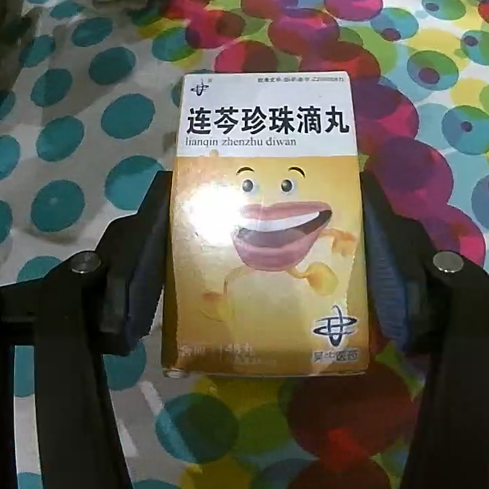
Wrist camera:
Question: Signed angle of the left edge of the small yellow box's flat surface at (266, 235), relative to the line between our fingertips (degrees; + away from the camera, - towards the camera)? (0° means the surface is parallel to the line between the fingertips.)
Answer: 1

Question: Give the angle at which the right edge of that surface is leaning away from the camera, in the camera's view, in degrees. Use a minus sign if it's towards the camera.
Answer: 0

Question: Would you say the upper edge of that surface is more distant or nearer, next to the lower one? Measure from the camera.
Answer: more distant

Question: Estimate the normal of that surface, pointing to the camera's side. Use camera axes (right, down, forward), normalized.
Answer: (-0.06, -0.21, -0.98)

